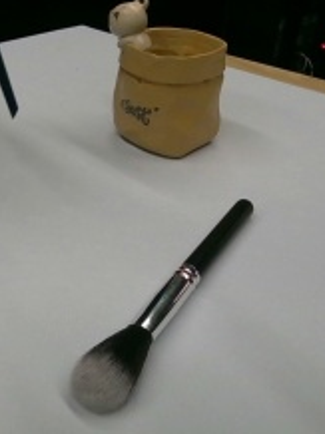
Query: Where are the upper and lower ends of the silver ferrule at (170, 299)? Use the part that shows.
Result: (194, 268) and (144, 330)
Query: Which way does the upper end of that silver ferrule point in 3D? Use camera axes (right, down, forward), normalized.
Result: x=0.50, y=-0.49, z=0.71
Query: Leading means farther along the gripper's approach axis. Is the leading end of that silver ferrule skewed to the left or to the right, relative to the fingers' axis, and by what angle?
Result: to the right by 35°
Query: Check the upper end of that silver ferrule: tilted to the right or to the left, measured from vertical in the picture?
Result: to the right
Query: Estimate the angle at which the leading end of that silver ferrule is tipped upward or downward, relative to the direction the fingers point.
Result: upward by 15°
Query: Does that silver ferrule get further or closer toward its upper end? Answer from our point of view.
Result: further
